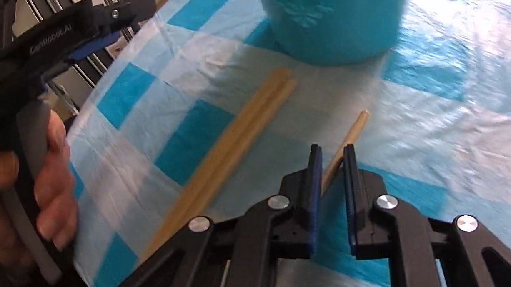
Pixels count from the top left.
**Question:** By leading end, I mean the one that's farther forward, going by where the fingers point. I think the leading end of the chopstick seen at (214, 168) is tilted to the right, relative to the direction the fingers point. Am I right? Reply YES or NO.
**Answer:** YES

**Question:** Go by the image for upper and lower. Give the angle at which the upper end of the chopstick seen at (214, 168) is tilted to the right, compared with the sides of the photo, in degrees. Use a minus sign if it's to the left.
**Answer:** 37

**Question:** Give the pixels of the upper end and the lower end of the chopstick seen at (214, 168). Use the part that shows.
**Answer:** (292, 72) and (146, 265)

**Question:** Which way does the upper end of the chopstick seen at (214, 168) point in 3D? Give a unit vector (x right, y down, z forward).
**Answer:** x=0.61, y=-0.78, z=0.16

